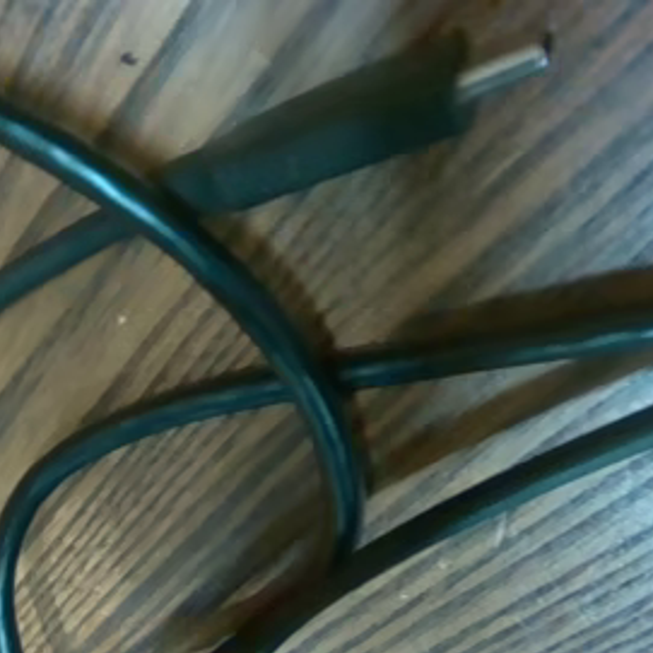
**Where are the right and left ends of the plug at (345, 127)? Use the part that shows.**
(549, 47) and (166, 197)

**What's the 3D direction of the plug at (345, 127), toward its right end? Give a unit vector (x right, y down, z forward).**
[0.92, -0.24, -0.32]

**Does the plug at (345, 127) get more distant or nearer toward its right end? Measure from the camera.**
Nearer

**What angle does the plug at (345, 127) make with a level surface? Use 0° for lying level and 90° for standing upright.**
3 deg

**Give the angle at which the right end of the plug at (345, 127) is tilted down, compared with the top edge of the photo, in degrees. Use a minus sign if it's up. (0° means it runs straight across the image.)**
-21

